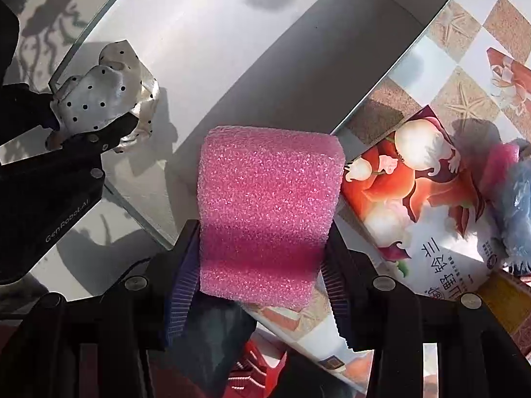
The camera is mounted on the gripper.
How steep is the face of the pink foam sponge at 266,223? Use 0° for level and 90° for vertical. 16 degrees.
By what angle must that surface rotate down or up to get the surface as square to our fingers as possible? Turn it down by 1 degree.
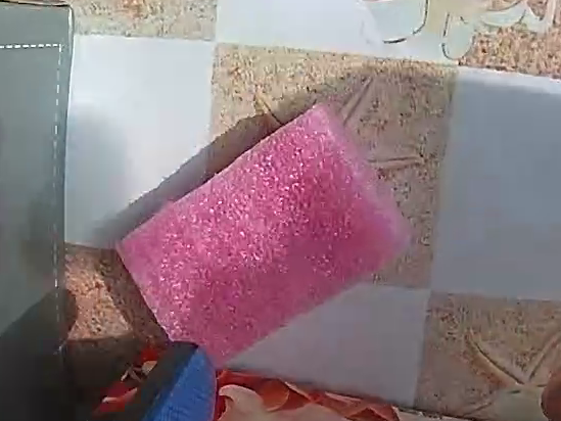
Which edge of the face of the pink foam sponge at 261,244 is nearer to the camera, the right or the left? Right.
